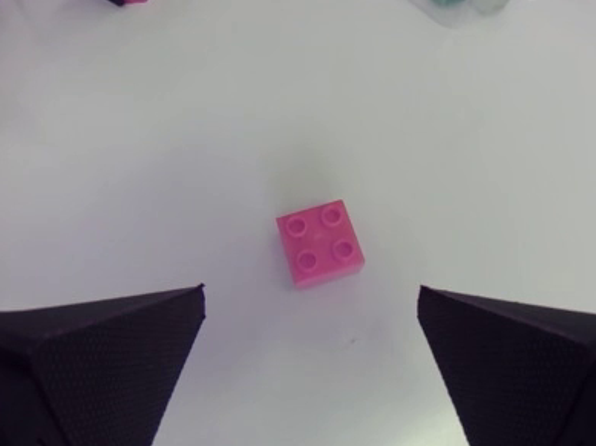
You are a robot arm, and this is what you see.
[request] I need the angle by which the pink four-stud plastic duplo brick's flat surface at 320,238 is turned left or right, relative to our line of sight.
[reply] Left by 3 degrees
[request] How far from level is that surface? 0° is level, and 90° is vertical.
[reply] 6 degrees
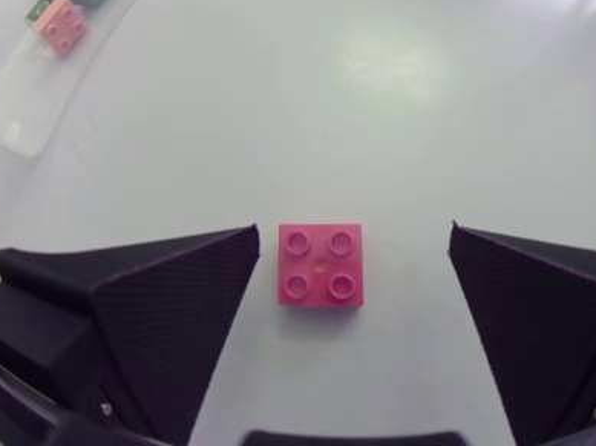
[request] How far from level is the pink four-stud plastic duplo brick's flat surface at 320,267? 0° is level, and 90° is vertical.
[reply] 4 degrees
